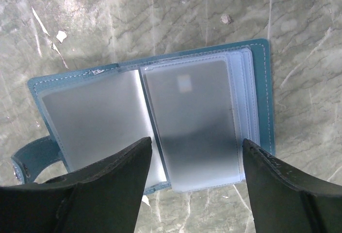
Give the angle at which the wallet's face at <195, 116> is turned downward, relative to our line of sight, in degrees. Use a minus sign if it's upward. 19
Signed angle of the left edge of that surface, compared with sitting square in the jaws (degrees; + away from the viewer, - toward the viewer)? -2
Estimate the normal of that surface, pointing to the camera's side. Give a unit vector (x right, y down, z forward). x=-0.13, y=0.33, z=-0.93
